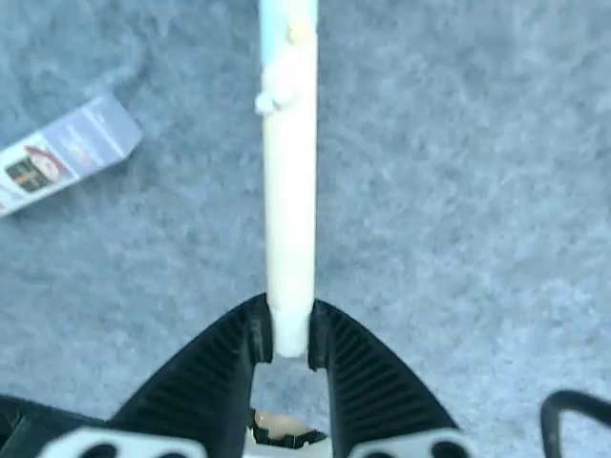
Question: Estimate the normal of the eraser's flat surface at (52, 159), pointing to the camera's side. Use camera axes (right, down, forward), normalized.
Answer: [-0.05, 0.59, -0.80]

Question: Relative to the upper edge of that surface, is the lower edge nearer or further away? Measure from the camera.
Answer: Further away

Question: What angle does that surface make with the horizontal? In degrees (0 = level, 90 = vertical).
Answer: 1 degree

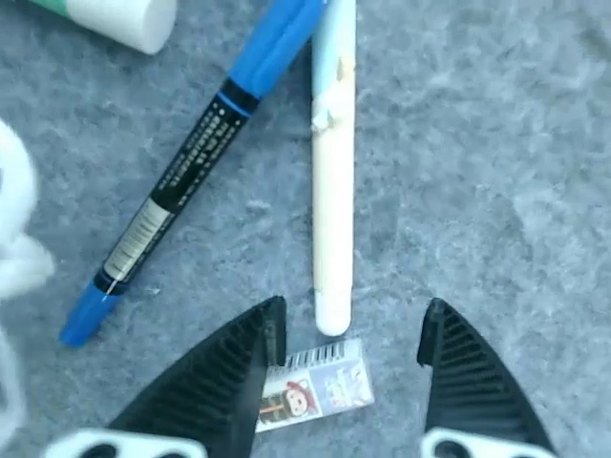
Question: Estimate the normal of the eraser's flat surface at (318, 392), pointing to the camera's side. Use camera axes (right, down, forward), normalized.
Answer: [-0.04, 0.17, -0.98]

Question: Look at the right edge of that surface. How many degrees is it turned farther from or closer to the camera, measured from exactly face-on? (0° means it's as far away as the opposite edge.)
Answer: Closer by 1 degree

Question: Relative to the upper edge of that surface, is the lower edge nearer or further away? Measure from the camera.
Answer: Further away

